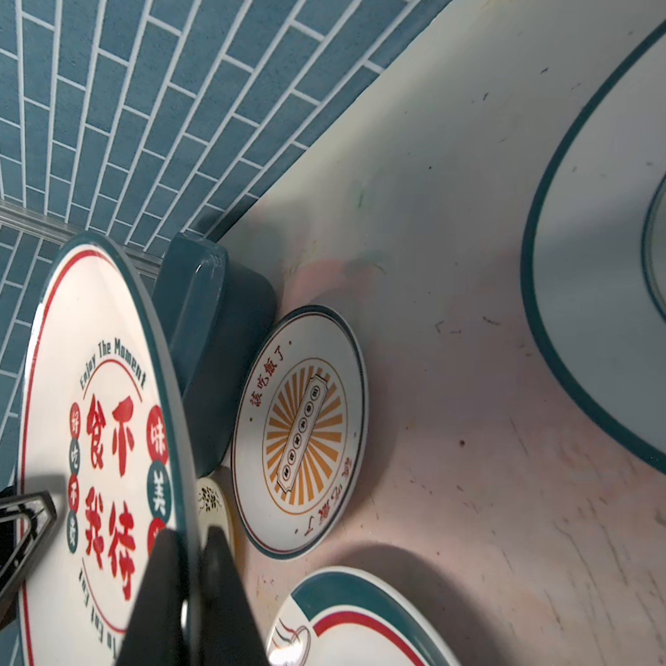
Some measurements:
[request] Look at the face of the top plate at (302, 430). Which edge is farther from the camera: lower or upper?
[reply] the upper edge
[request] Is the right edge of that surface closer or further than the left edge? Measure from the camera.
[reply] closer
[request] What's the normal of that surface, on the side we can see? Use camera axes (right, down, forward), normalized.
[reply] (-0.78, -0.26, -0.56)
